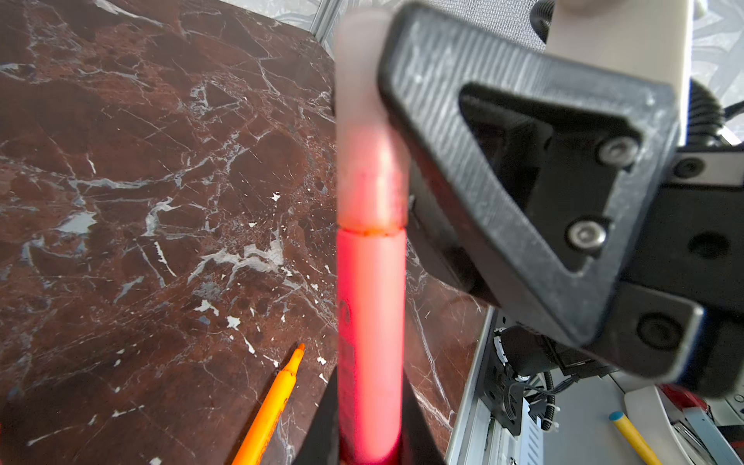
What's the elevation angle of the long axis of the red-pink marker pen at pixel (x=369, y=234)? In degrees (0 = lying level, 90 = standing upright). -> 39 deg
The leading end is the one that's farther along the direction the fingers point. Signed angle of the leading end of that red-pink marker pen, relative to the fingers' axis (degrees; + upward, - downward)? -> 74
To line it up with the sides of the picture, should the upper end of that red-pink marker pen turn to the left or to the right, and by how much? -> turn it 2 deg to the right
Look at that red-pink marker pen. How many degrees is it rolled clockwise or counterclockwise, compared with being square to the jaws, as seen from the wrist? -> 2 deg counterclockwise
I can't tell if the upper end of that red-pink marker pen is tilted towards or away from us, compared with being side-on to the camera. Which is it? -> towards us
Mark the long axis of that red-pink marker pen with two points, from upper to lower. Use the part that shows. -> (x=359, y=10) and (x=378, y=464)
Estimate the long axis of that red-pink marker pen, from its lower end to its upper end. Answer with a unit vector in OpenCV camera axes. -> x=-0.04, y=-0.98, z=-0.19
